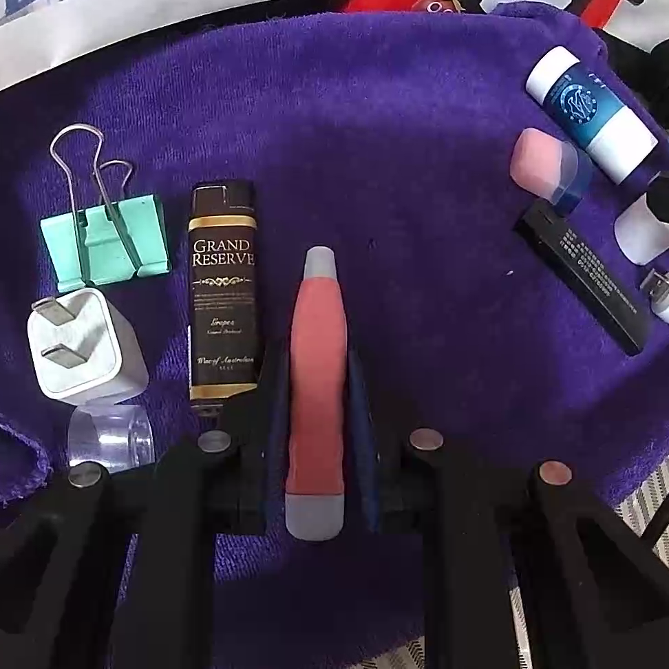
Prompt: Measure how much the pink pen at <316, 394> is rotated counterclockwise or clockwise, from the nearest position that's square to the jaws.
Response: 2° clockwise.

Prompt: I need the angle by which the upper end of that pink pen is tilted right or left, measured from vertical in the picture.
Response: 2° right.

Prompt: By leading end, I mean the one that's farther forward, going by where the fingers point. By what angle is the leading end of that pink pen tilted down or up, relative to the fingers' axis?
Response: 46° up.

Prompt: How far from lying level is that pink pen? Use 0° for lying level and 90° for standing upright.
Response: 2°.

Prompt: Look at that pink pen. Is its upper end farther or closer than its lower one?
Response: Farther.

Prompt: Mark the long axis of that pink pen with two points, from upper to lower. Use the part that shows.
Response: <321, 246> and <311, 540>

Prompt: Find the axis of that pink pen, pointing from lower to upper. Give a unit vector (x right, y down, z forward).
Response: x=0.01, y=-0.95, z=0.30

